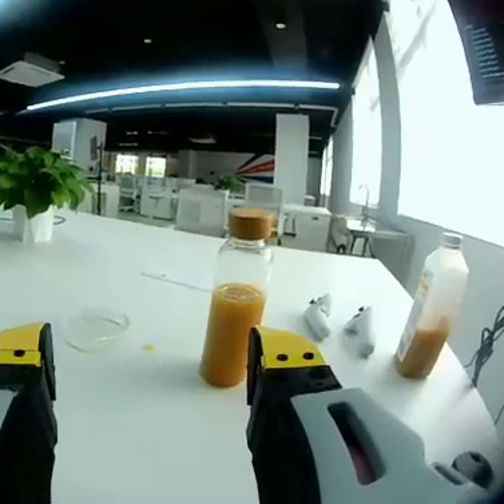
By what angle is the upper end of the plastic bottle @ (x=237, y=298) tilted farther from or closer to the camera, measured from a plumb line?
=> Farther by 4 degrees.
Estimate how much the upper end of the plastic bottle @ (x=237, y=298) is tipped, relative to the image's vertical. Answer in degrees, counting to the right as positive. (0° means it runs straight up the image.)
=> 10
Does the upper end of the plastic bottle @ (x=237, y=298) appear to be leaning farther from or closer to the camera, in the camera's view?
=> Closer.
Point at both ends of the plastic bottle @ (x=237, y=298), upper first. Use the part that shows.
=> (x=249, y=208) and (x=218, y=386)
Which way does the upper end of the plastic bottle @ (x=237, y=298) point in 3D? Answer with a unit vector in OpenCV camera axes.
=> [0.12, -0.98, -0.17]
